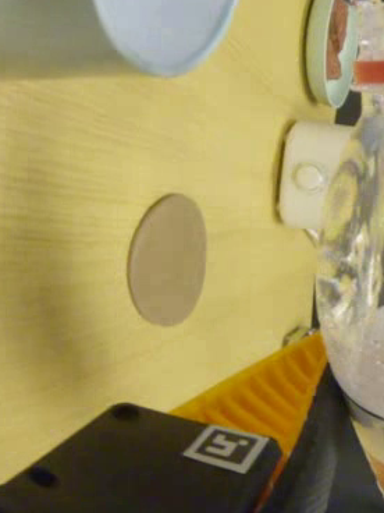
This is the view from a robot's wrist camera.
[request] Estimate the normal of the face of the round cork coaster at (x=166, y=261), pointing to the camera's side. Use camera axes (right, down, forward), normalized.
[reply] (0.87, 0.16, -0.47)
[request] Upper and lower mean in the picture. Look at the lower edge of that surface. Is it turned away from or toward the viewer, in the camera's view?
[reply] Away.
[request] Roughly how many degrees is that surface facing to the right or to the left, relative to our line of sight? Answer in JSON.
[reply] {"direction": "right", "degrees": 58}
